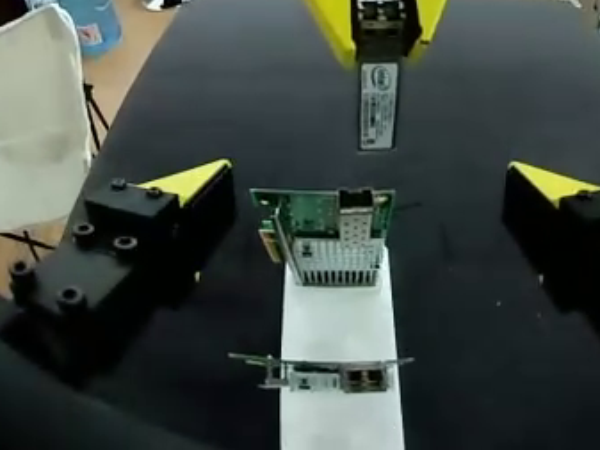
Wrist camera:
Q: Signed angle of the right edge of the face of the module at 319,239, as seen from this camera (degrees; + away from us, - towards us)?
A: -7
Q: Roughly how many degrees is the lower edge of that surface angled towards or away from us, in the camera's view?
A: 62 deg away from us
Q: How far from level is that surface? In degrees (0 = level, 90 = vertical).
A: 85 deg
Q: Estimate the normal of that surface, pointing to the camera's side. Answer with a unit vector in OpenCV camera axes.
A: x=-0.09, y=0.86, z=-0.50
